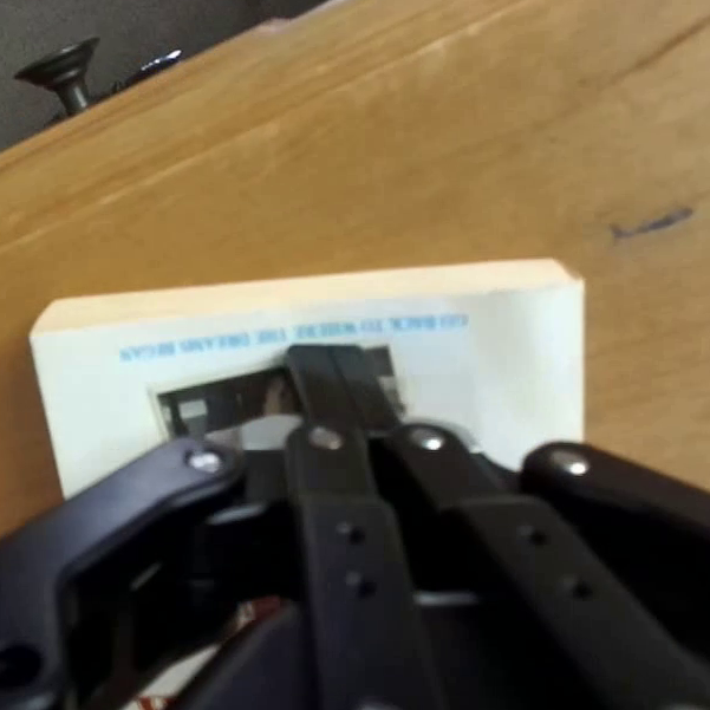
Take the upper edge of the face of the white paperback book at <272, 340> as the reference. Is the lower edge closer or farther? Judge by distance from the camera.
farther
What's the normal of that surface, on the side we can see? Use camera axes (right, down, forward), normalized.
(0.10, 0.34, -0.94)
